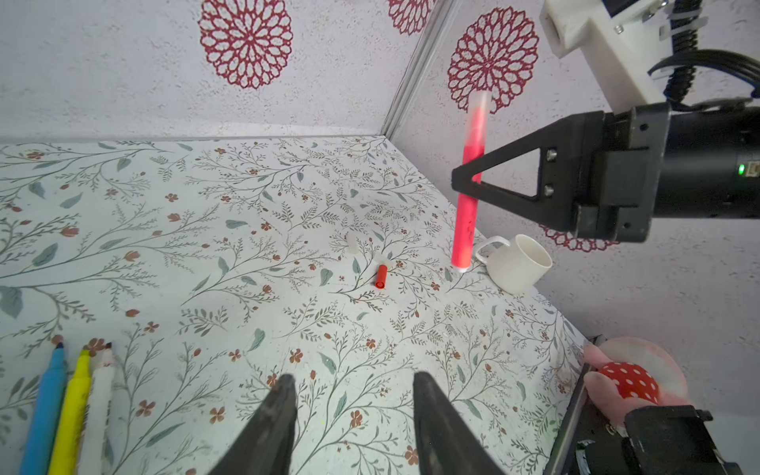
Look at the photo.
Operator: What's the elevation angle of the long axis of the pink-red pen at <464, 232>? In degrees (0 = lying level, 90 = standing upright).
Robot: 54°
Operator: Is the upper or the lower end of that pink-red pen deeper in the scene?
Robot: Lower
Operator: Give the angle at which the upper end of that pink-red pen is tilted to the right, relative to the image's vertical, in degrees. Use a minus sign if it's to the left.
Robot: 6
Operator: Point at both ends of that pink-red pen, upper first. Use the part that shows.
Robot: <468, 193> and <460, 271>
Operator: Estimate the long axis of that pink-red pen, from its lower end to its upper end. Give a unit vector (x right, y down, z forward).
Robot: [0.04, -0.97, -0.25]
